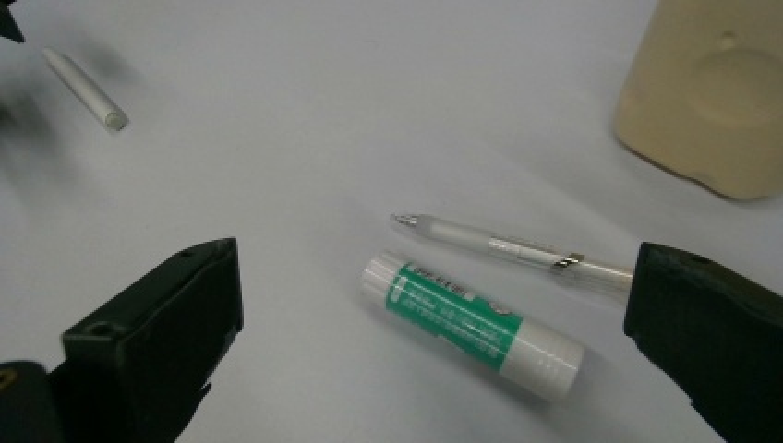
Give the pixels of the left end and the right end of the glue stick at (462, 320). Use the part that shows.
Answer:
(366, 267) and (573, 380)
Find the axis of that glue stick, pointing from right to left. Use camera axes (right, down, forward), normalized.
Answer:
[-0.83, -0.40, 0.38]
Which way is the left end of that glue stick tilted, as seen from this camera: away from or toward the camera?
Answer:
away from the camera
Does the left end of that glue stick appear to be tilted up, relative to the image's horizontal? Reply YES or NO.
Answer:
YES
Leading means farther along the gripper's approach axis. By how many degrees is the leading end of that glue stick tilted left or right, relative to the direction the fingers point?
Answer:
60 degrees left
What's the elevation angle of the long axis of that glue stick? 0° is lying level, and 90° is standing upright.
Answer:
1 degree
